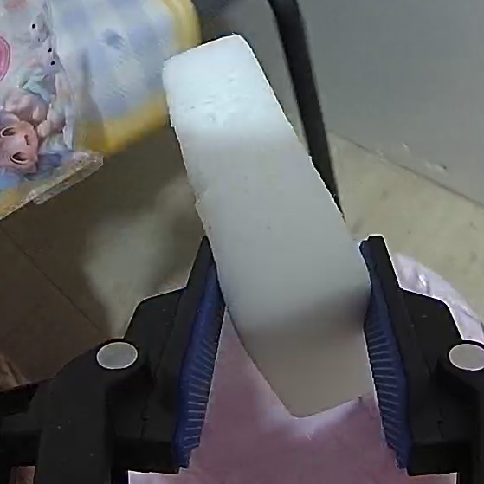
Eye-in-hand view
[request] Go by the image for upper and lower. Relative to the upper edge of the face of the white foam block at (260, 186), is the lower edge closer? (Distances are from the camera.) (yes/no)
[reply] Yes
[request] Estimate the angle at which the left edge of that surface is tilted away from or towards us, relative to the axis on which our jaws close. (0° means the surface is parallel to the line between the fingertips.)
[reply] 10 degrees away
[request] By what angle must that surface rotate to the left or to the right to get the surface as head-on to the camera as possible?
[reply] Turn it 15 degrees right
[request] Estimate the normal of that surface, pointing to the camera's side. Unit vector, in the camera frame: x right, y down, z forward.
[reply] x=-0.23, y=-0.53, z=-0.81
